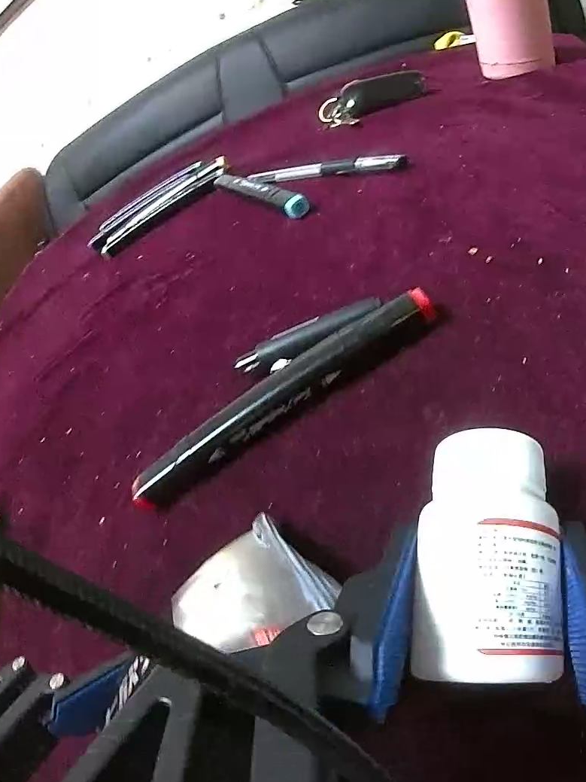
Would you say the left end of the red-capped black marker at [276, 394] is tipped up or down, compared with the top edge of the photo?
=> down
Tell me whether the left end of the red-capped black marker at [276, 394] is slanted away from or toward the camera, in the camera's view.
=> away from the camera
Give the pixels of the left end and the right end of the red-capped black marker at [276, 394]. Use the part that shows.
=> [136, 505] and [426, 294]
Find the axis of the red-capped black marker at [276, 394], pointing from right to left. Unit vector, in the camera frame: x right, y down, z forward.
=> x=-0.81, y=0.56, z=0.15
